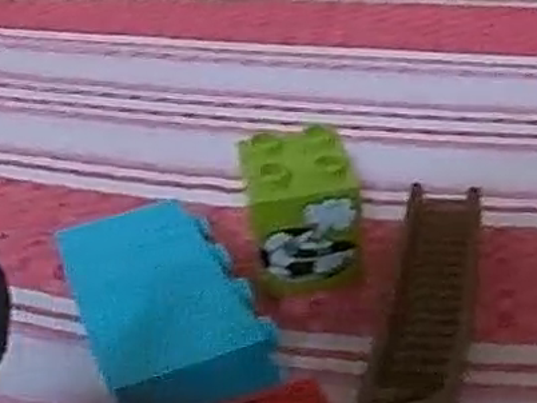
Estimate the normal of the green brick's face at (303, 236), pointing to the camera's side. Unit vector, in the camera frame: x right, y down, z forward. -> (0.15, 0.58, -0.80)
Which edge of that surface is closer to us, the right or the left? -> Left.
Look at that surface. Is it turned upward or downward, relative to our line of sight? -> Down.
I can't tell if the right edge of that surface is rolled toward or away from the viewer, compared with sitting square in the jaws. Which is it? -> Away.
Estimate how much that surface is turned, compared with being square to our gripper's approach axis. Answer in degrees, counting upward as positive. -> -8
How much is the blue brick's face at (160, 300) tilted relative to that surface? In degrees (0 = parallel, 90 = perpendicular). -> 88 degrees.
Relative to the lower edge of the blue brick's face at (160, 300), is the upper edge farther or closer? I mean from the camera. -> Farther.
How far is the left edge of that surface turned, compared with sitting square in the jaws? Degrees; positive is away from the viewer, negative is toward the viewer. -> 2
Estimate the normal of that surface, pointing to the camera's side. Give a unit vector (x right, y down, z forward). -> (-0.07, -0.78, -0.62)
